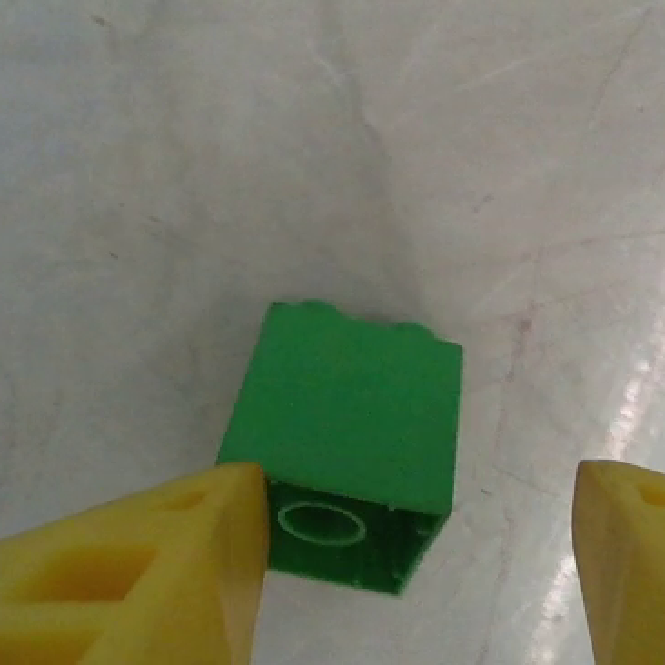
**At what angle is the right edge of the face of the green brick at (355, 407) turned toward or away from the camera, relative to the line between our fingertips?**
away by 11°

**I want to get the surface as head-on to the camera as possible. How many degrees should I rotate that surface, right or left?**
turn it left by 8°

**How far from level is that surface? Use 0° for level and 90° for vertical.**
50°

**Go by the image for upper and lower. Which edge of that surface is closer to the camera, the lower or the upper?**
lower

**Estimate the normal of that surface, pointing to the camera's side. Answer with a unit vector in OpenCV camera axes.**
(0.10, -0.62, -0.78)

